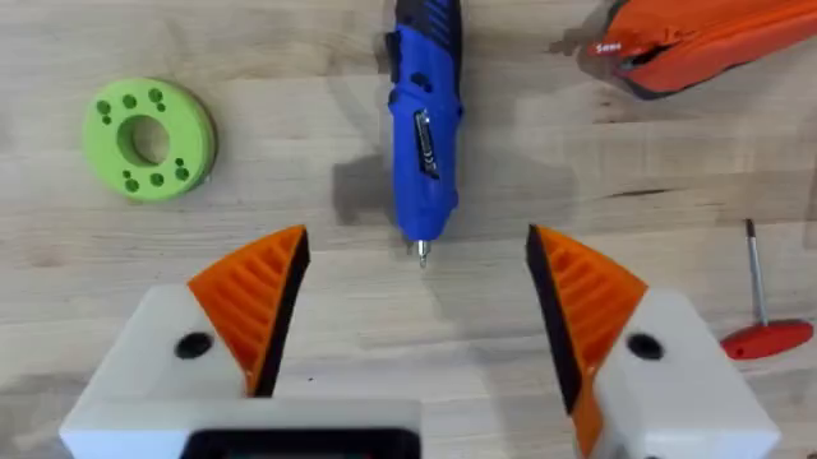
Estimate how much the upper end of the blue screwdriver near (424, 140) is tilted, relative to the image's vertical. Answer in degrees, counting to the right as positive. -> 1
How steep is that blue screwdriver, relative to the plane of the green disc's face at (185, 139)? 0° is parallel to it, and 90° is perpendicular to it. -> 2 degrees
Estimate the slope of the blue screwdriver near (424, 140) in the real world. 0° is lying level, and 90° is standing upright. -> 2 degrees
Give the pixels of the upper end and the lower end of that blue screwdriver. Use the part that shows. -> (425, 0) and (422, 267)
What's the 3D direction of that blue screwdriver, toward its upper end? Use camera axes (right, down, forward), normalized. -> [0.01, -0.98, -0.19]
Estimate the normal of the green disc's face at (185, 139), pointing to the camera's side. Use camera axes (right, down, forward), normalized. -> [0.03, 0.23, -0.97]
